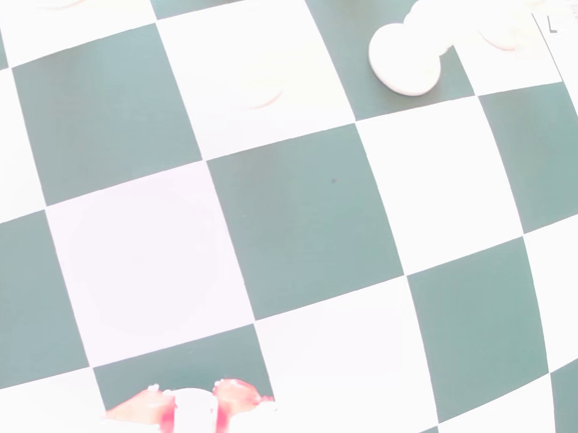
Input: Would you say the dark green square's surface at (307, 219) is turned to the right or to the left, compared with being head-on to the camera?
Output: Right.
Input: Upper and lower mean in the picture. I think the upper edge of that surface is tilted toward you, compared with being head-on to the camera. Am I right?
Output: Nope.
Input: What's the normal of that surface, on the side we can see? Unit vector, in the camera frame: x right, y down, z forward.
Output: x=0.14, y=-0.14, z=-0.98
